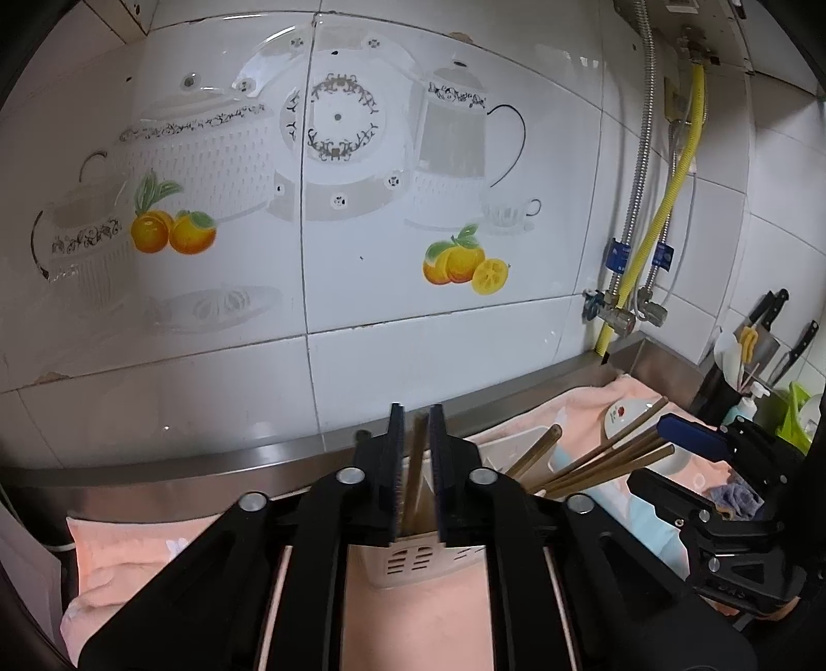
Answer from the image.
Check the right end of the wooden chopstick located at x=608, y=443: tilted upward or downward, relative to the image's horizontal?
up
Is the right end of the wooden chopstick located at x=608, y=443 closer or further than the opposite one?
closer
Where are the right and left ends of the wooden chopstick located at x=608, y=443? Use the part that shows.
x=667, y=399 and x=545, y=482
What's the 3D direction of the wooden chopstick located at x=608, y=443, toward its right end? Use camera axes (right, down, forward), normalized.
x=0.53, y=-0.65, z=-0.55
